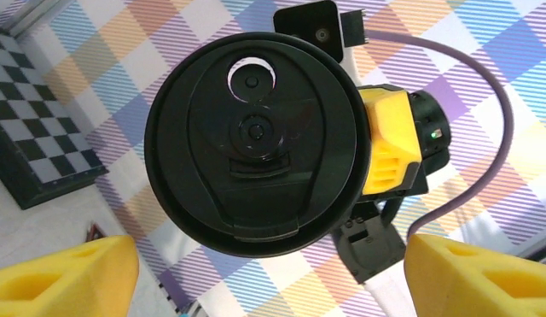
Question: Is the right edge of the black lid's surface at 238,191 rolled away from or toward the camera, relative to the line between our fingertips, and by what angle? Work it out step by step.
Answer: Normal (right, down, forward): (0.00, 0.01, -1.00)
Line between the fingertips: (1.00, -0.01, 0.01)
Result: 1 deg toward

